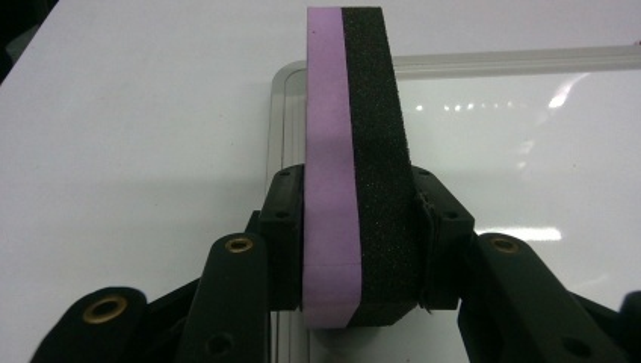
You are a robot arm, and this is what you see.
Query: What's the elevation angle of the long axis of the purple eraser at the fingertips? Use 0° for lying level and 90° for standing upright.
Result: 7 deg
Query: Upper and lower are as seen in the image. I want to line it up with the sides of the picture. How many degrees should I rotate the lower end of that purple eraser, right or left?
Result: turn it 1 deg left
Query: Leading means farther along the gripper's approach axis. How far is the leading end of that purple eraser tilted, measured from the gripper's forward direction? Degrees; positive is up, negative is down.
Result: 49
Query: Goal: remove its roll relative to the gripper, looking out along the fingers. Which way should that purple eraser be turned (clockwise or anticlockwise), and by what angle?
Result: turn it 1 deg clockwise
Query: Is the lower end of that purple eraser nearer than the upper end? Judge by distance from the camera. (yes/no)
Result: yes
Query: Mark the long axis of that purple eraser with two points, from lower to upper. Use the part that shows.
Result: column 334, row 327 and column 326, row 7
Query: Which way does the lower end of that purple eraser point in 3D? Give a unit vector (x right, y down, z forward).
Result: x=0.01, y=0.92, z=-0.40
